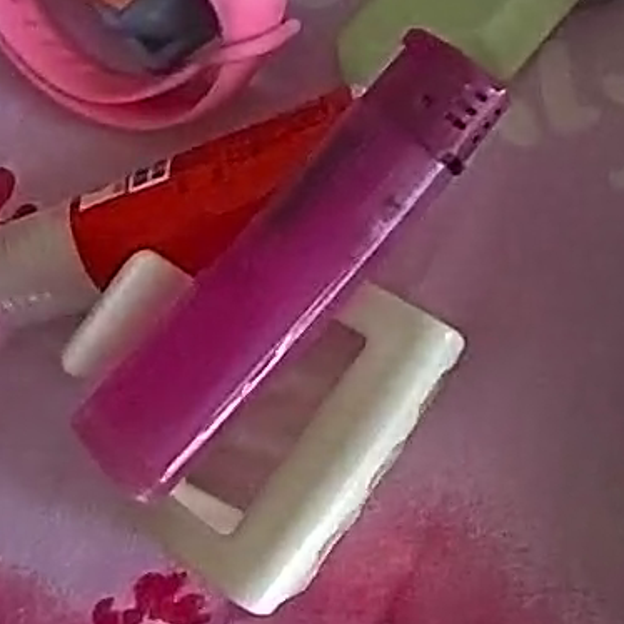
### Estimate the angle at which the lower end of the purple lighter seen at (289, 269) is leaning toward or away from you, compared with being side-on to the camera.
away by 6°

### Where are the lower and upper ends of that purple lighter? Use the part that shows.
(95, 465) and (474, 60)

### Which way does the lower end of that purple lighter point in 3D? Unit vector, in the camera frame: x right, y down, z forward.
(-0.66, 0.74, 0.11)

